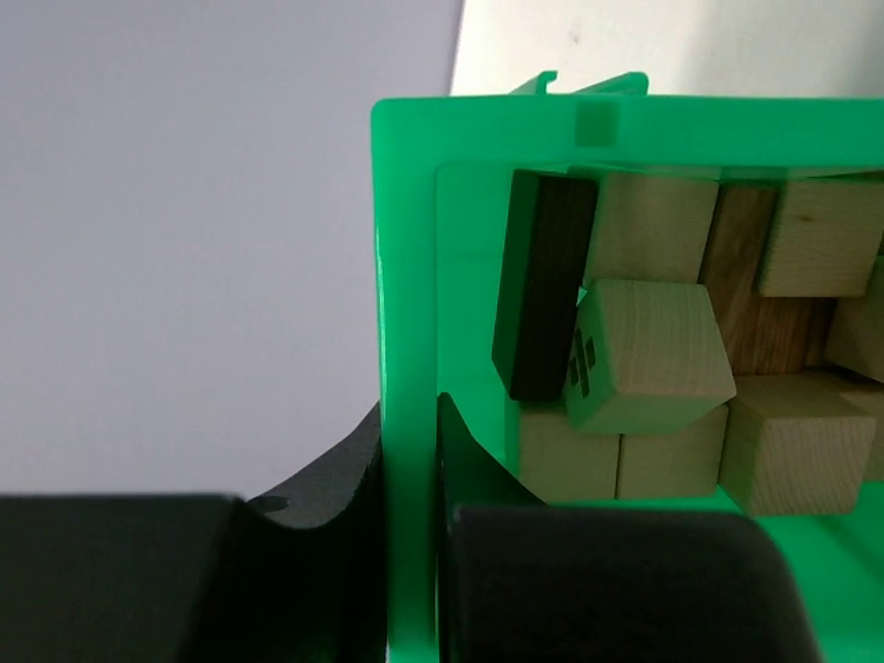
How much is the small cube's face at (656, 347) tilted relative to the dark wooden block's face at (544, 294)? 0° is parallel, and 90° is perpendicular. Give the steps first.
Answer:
Normal (right, down, forward): (0.16, -0.36, -0.92)
Other normal: (0.07, 0.34, -0.94)
Result: 41°
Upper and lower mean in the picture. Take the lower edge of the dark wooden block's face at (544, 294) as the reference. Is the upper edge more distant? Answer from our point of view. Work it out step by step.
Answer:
Normal (right, down, forward): (0.07, 0.34, -0.94)
Result: no
